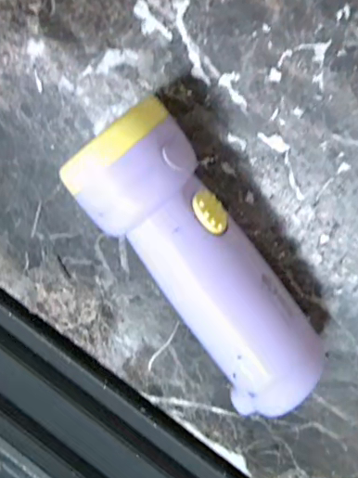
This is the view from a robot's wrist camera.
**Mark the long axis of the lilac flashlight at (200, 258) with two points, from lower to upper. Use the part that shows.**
(301, 401) and (107, 127)

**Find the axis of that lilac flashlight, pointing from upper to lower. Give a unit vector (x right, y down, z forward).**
(0.61, 0.77, 0.21)

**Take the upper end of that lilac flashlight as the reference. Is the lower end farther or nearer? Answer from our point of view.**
Farther

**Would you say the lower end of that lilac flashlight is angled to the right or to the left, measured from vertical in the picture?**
Right

